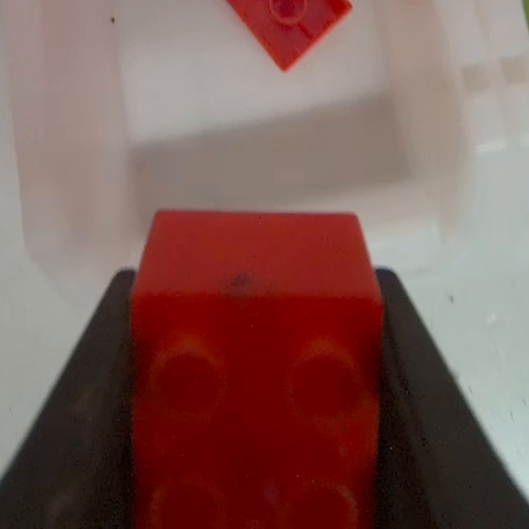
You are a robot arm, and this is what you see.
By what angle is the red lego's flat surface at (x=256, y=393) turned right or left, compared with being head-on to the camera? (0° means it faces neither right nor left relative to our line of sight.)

2° right

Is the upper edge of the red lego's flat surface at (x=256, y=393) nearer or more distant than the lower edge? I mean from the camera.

nearer

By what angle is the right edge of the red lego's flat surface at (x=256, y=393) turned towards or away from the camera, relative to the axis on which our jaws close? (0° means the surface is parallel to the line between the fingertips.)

1° away

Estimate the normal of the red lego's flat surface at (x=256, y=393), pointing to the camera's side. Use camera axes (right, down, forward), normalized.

[0.05, 0.42, -0.91]

